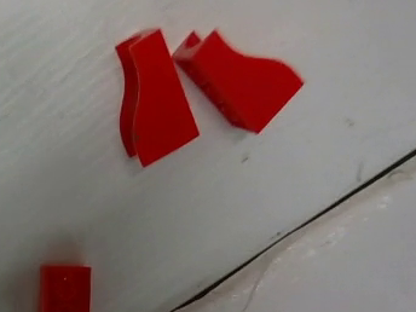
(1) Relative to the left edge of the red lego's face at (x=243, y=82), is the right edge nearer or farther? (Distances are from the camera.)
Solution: Farther
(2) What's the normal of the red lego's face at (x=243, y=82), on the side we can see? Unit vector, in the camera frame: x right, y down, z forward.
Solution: (0.35, 0.23, -0.91)
